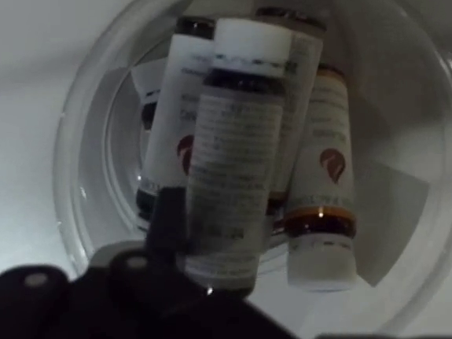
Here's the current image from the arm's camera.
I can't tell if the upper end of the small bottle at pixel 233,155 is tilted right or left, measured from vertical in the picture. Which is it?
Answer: right
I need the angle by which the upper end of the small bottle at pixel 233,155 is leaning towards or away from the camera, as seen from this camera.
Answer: towards the camera by 4°
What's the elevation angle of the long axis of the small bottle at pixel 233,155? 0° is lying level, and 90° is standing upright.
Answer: 2°
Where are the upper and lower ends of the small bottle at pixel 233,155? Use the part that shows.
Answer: 254,20 and 213,291
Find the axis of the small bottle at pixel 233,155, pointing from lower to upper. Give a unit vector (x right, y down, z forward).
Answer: (0.15, -0.99, -0.09)
